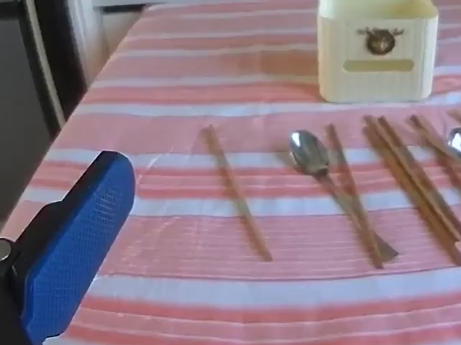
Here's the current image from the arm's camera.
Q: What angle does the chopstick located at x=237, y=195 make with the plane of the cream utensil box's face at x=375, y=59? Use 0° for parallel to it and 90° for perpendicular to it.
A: 63°
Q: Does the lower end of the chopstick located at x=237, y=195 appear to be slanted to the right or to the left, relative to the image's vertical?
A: to the right
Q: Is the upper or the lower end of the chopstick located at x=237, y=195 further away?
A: the upper end
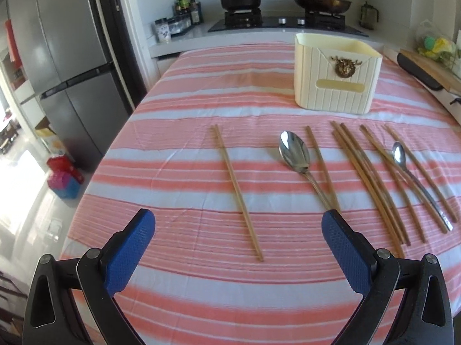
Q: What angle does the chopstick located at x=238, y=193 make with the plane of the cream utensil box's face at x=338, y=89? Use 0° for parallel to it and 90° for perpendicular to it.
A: 62°
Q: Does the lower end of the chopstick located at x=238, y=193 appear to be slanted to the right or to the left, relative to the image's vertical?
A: to the right
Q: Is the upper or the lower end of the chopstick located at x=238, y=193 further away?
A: the upper end
